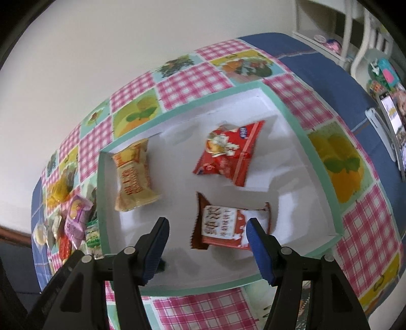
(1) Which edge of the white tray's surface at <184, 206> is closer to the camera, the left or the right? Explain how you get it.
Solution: Normal (right, down, forward): x=-0.28, y=-0.38, z=-0.88
Result: the right edge
